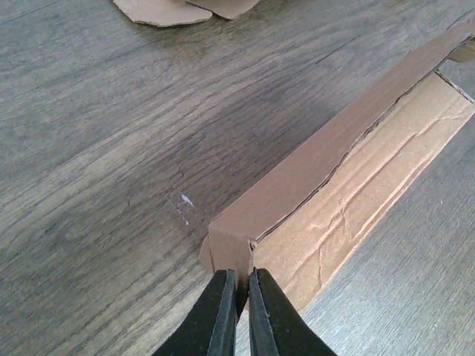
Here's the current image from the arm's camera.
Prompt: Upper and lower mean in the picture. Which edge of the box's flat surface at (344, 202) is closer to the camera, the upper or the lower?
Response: lower

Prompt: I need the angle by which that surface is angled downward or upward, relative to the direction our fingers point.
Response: up by 44 degrees

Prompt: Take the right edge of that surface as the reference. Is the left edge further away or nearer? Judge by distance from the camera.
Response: nearer

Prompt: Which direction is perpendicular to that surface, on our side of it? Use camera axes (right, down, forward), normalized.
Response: (0.12, -0.34, -0.93)

